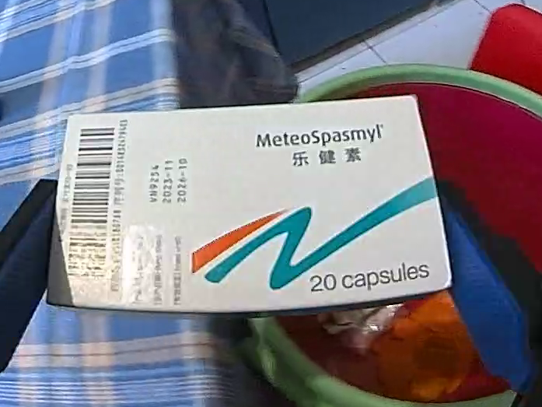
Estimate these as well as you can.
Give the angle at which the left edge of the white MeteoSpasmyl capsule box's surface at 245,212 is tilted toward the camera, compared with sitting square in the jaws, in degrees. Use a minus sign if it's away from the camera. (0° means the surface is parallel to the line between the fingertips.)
-3
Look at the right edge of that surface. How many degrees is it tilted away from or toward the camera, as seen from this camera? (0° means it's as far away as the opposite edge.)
Toward the camera by 3 degrees
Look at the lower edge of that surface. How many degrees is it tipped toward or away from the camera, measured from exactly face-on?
Toward the camera by 18 degrees
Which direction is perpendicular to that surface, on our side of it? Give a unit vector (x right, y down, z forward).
[0.00, -0.33, -0.94]
